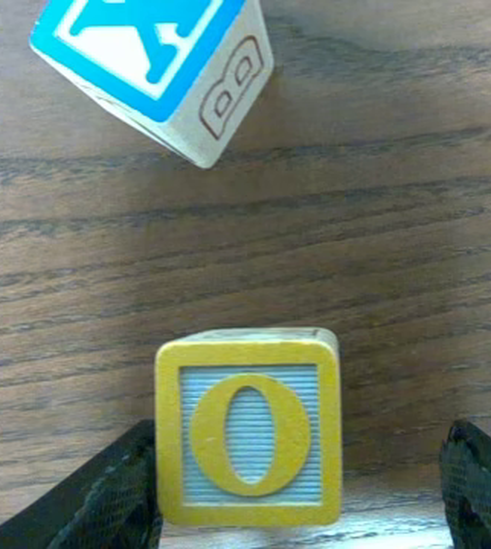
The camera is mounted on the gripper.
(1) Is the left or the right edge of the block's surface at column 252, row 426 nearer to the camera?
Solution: the right edge
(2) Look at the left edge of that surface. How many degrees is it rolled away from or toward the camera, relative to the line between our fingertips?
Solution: away from the camera by 5°
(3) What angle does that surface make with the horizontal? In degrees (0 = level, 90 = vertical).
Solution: 1°
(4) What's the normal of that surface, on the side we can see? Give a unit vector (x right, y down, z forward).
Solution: (-0.19, -0.03, -0.98)
